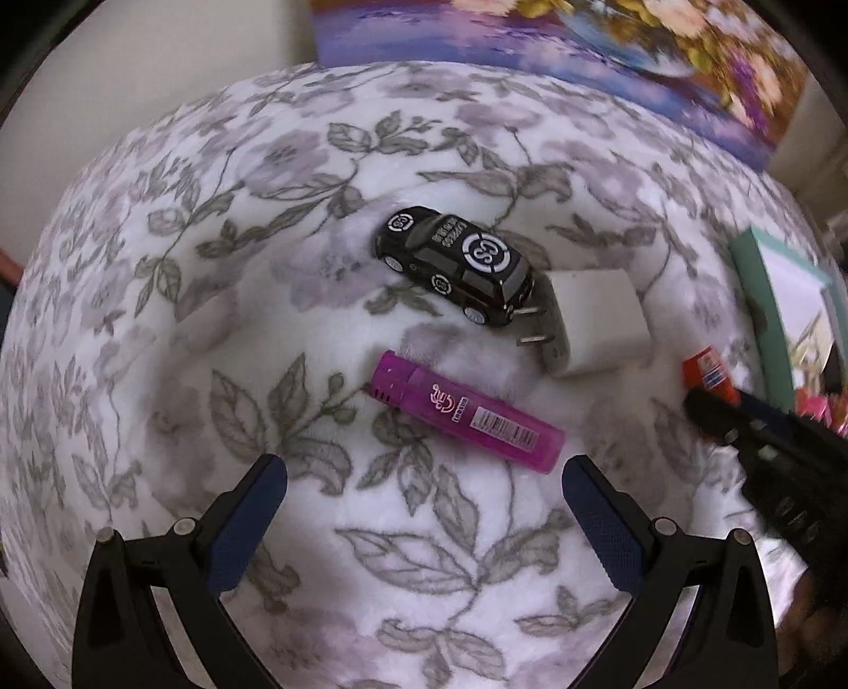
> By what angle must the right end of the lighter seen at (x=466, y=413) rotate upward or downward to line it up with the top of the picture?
turn it upward by 25 deg
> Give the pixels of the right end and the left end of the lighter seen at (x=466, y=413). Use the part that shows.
(x=560, y=456) and (x=372, y=368)
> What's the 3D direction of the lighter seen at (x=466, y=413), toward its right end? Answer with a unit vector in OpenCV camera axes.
[0.90, 0.41, -0.14]
